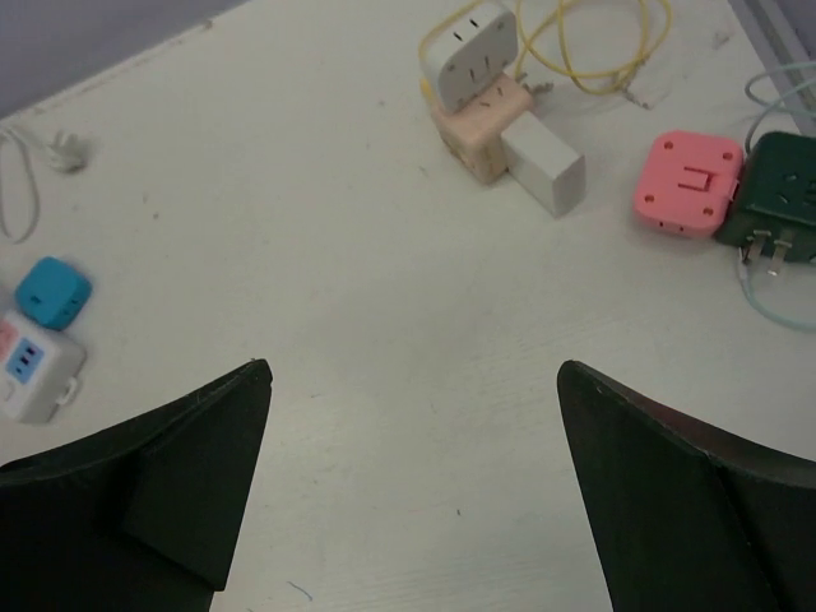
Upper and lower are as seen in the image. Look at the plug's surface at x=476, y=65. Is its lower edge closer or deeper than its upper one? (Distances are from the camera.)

Deeper.

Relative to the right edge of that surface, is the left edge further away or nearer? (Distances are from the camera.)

Nearer.

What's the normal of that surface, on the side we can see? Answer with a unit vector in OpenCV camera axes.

[0.56, 0.74, -0.38]

